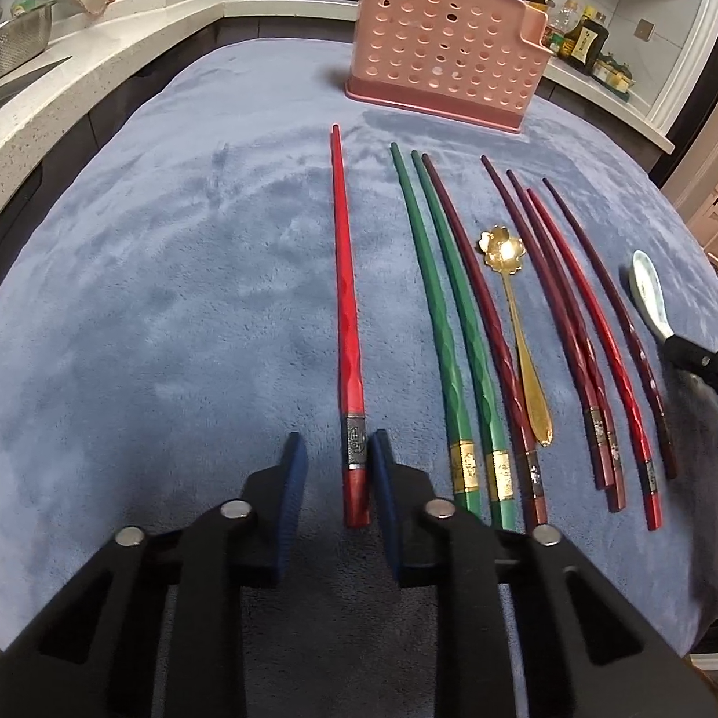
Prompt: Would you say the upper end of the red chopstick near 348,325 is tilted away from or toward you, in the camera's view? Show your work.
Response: Ends: upper 335,124; lower 357,527
Axis, lower to upper (right, down, forward): x=-0.06, y=-0.90, z=0.42
Result: Away

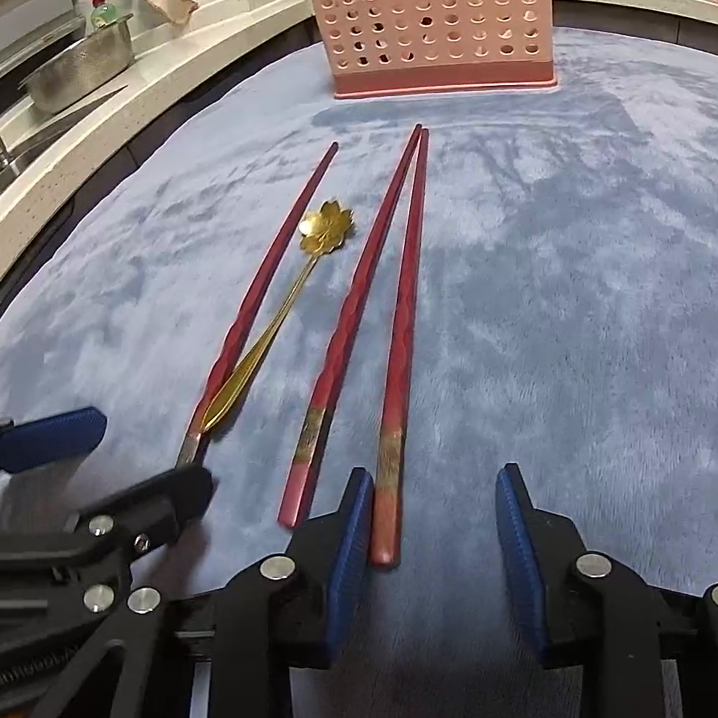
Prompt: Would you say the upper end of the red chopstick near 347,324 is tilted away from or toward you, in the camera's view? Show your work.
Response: Ends: upper 419,124; lower 289,528
Axis, lower to upper (right, down, forward): x=0.22, y=-0.80, z=0.55
Result: Away

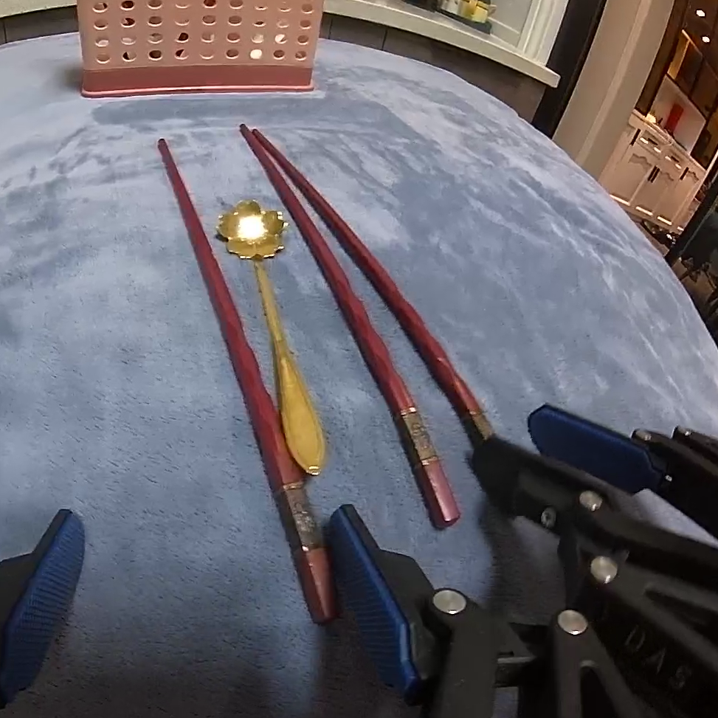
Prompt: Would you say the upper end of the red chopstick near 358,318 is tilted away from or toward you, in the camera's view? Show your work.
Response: Ends: upper 240,125; lower 450,525
Axis, lower to upper (right, down, forward): x=-0.38, y=-0.80, z=0.47
Result: Away

